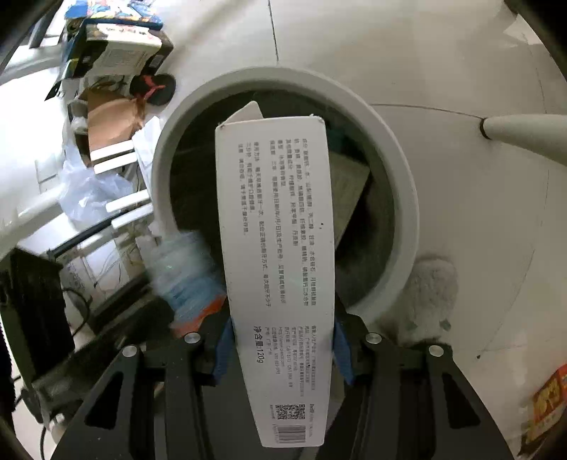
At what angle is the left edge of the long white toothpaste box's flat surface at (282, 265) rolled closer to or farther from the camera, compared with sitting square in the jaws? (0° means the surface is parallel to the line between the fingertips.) Farther from the camera by 1°
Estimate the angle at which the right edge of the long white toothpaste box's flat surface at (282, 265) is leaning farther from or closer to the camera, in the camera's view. Closer to the camera by 1°
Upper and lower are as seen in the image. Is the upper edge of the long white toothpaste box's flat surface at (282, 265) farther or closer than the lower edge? Closer
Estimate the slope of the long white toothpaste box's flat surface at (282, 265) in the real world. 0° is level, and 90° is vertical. 28°
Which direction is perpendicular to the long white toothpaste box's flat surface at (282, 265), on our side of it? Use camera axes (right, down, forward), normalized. (-0.01, 0.12, -0.99)
